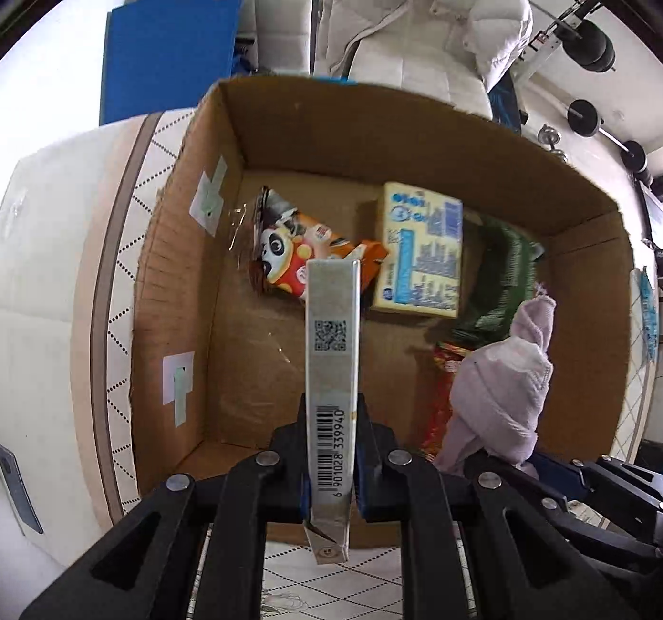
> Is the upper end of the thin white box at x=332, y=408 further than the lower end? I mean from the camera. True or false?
false
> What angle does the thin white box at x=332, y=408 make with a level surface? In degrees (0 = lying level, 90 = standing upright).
12°
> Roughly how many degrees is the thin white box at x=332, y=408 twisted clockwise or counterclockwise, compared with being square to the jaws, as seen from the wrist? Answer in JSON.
{"direction": "CW", "degrees": 1}
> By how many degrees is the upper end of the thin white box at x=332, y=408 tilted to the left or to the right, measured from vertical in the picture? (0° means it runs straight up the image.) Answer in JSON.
{"direction": "right", "degrees": 2}
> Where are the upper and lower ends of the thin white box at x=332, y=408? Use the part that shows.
x=336, y=251 and x=327, y=563
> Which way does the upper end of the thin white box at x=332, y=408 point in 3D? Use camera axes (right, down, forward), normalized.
[0.02, -0.99, -0.14]
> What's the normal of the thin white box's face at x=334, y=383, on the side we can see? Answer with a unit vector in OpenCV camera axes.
[0.03, 0.14, -0.99]
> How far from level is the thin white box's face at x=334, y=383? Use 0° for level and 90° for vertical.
12°
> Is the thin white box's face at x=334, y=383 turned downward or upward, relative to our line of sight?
down
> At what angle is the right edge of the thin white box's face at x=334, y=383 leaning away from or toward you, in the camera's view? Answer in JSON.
{"direction": "away", "degrees": 2}
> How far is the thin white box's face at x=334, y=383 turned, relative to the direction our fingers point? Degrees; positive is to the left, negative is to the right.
0
